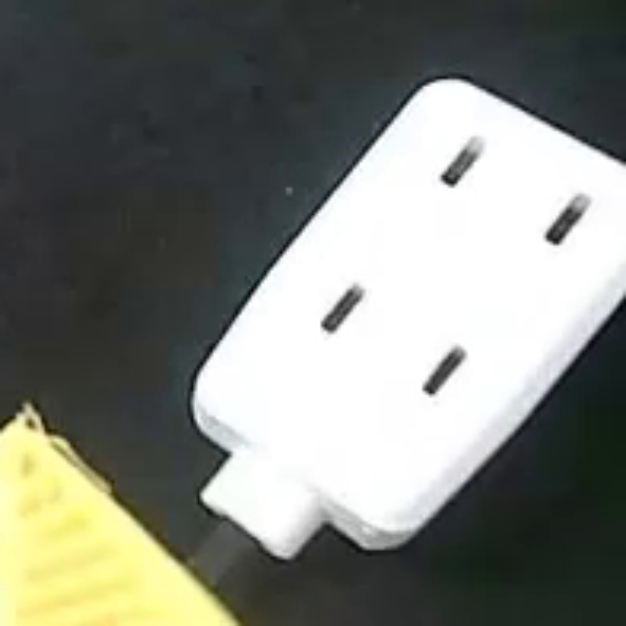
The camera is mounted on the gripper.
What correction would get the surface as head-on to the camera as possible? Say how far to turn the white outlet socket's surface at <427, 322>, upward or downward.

Turn it downward by 12 degrees

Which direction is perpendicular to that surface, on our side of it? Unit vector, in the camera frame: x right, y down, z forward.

[0.10, -0.21, -0.97]

